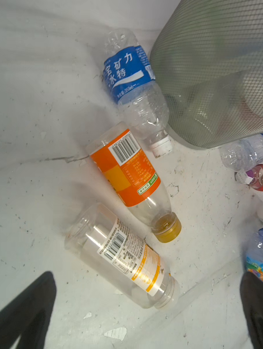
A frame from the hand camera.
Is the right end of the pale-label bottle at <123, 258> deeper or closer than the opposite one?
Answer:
deeper
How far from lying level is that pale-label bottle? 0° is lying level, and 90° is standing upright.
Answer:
2 deg
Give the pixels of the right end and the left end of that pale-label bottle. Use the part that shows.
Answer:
<173, 304> and <77, 217>
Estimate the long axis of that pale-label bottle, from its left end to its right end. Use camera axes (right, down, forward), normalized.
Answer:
[0.70, 0.69, 0.17]
